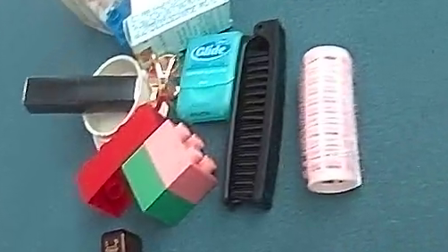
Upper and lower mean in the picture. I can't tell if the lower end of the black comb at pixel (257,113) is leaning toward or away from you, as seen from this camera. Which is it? toward
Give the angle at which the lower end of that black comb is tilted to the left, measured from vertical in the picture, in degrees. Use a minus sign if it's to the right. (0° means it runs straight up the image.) 5
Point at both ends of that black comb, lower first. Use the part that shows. (251,208) and (269,18)
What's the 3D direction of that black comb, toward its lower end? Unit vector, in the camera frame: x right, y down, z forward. (-0.11, 0.93, -0.35)
